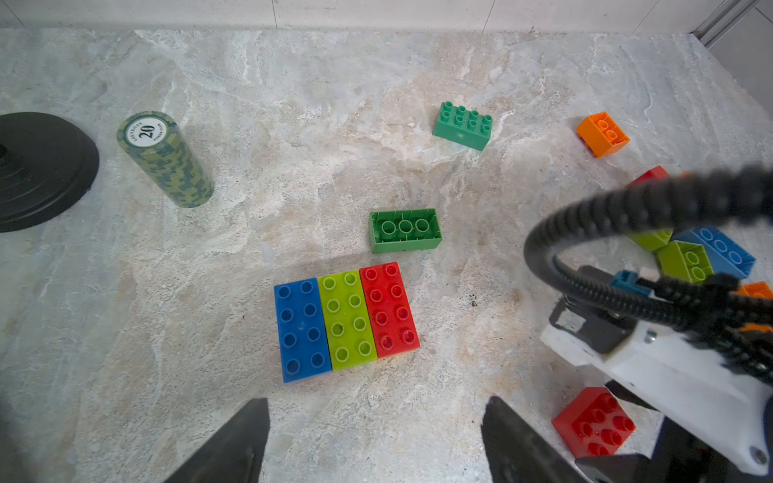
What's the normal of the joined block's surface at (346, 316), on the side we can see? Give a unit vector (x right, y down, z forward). [0.14, -0.44, -0.89]
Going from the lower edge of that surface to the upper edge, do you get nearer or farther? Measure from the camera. farther
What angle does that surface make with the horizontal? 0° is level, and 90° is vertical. 1 degree
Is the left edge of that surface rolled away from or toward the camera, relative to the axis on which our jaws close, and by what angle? toward by 6 degrees
